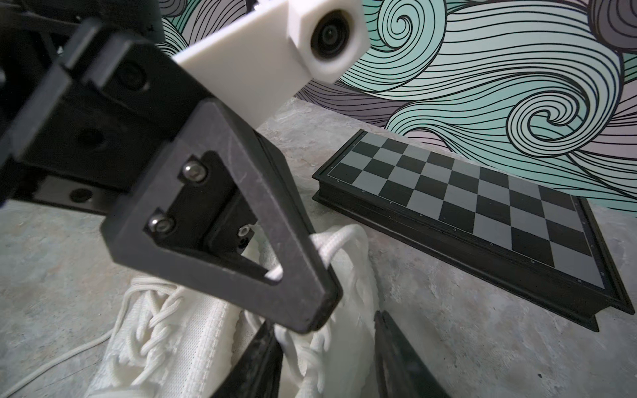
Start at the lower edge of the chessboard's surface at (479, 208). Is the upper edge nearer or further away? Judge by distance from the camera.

further away

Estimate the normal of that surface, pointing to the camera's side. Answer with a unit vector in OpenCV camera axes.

[0.02, -0.74, -0.67]

